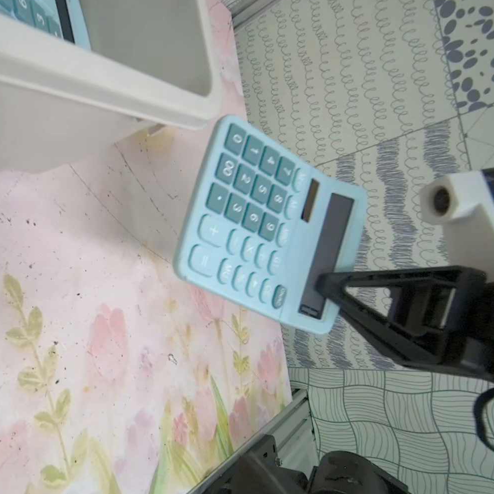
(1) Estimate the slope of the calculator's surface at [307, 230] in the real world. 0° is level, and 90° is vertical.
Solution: 28°
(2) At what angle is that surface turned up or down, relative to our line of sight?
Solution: up by 6°
